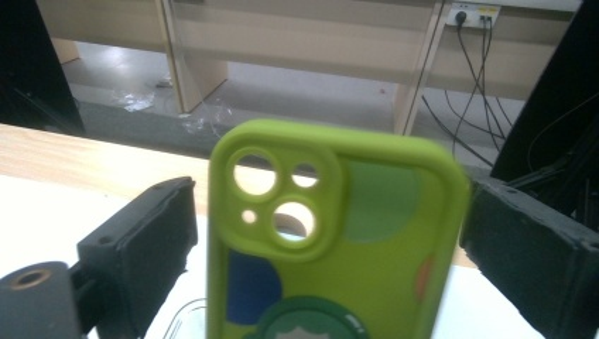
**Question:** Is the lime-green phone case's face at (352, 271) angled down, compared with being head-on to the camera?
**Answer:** yes

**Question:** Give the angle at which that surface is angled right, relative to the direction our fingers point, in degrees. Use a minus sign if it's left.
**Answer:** -5

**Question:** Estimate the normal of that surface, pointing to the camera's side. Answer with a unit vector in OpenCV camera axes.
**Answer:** (-0.09, 0.28, -0.96)

